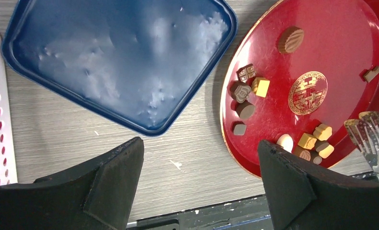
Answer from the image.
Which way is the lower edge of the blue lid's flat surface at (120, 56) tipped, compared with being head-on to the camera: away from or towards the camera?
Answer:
away from the camera
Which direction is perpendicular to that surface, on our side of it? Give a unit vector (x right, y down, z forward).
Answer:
[0.20, 0.40, -0.89]
